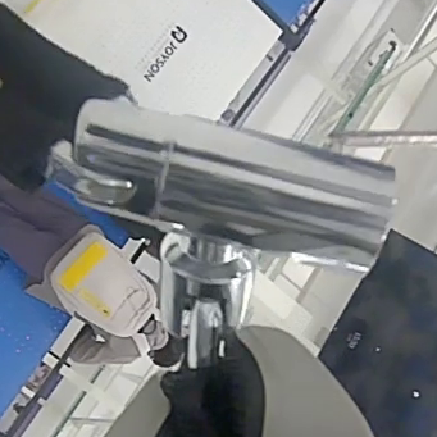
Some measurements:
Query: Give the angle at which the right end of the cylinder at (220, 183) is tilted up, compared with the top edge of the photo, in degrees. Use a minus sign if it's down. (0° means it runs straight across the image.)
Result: -14
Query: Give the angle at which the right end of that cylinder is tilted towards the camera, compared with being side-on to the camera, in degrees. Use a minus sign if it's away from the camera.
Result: -1
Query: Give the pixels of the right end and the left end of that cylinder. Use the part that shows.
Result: (388, 227) and (54, 141)
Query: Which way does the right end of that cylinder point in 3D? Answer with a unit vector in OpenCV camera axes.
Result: x=0.97, y=0.25, z=0.02
